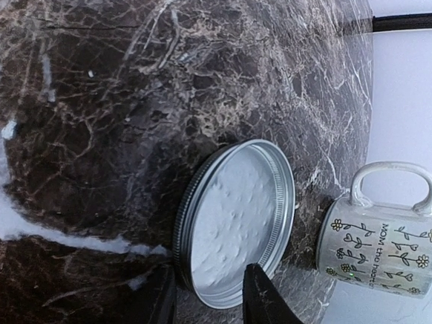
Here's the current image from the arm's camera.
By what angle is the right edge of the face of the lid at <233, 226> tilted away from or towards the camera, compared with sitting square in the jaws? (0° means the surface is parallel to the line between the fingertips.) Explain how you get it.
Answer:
Normal (right, down, forward): [0.70, 0.10, -0.71]
Line between the fingertips: [1.00, -0.01, 0.02]
Result: Away from the camera by 43°
